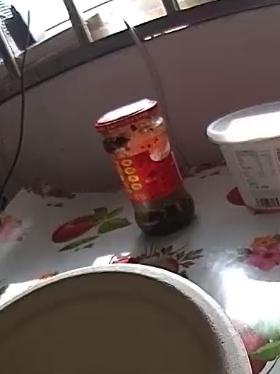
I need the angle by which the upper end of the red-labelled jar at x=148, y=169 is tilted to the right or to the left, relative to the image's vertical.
18° left
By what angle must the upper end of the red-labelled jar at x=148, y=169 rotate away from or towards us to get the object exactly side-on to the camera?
turn it 17° away from us
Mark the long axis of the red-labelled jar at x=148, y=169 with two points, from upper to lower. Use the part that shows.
x=127, y=105 and x=169, y=234
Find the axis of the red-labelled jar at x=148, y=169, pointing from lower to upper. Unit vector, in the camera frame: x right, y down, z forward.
(-0.31, -0.90, -0.31)
